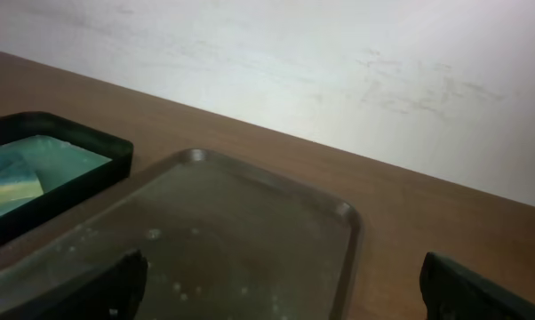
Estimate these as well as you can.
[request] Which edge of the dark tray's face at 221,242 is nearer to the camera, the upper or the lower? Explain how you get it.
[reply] Normal (right, down, forward): [0.18, -0.86, -0.47]
Result: the lower edge
